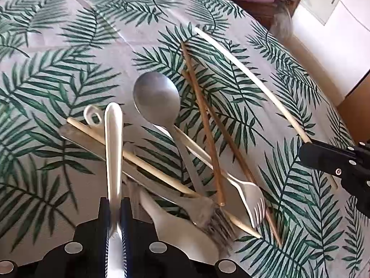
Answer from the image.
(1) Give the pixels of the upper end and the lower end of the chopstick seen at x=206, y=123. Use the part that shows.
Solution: x=181, y=42 and x=222, y=206
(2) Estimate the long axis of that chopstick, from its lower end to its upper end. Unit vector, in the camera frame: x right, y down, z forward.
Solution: x=-0.14, y=-0.84, z=0.52
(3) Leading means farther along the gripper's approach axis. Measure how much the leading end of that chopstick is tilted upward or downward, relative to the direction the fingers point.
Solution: up by 45°
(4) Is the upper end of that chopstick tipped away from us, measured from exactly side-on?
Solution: yes
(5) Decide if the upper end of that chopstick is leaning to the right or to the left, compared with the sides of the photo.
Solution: left
